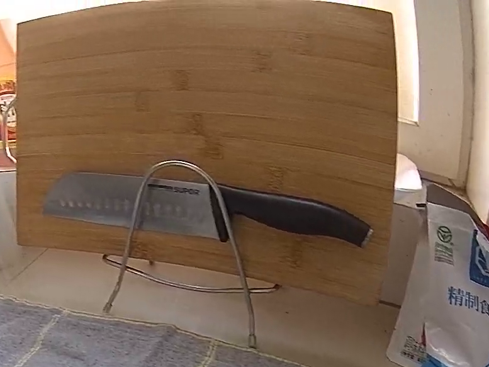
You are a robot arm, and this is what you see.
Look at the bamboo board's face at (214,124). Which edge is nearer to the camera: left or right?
Right
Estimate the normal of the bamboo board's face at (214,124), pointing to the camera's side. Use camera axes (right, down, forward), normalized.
x=-0.22, y=-0.06, z=-0.97
